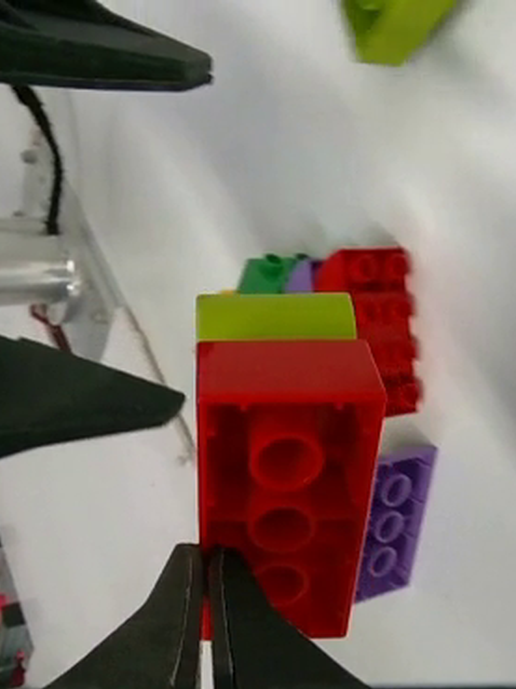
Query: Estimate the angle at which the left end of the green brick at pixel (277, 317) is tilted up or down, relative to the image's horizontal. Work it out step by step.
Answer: Ends: left (198, 316); right (357, 319)
Result: Up by 1 degree.
